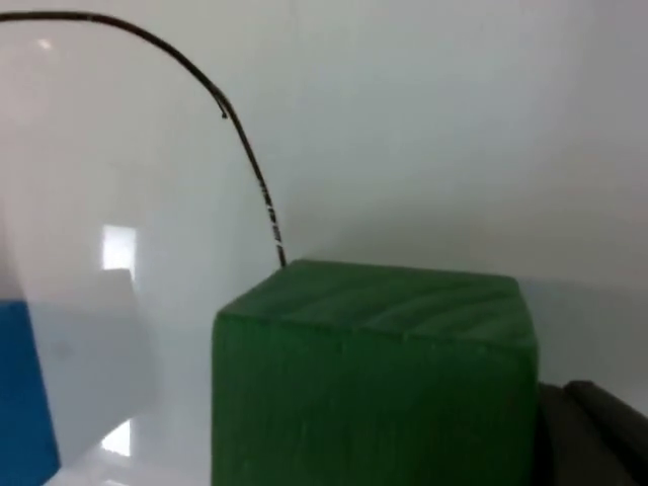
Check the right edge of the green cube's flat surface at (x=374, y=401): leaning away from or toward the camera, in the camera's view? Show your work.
Normal (right, down, forward): (-0.26, 0.01, -0.97)
Result: Toward.

